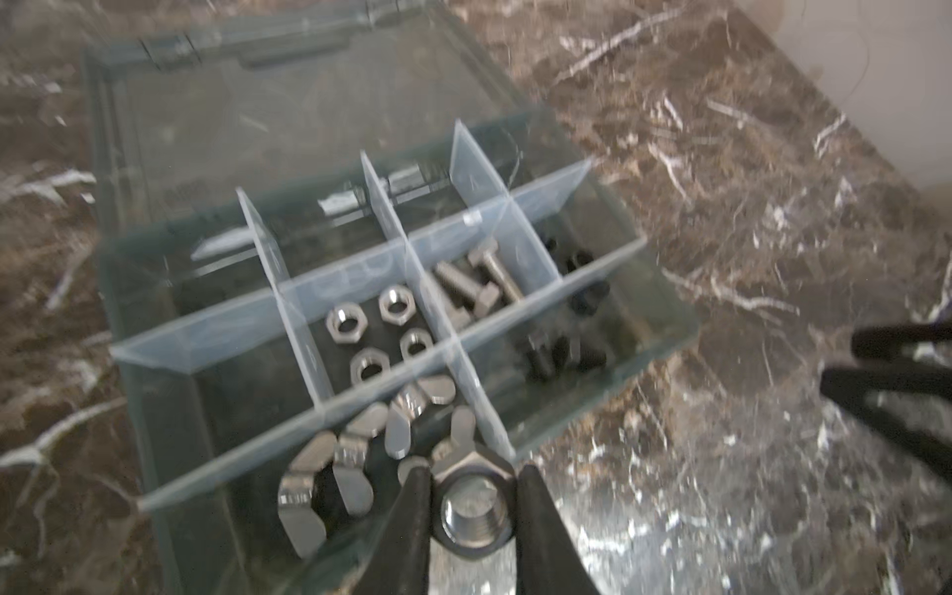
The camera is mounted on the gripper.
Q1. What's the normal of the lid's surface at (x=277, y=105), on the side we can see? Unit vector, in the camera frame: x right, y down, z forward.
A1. x=0.16, y=-0.36, z=-0.92

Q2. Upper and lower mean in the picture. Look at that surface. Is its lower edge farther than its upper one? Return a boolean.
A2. false

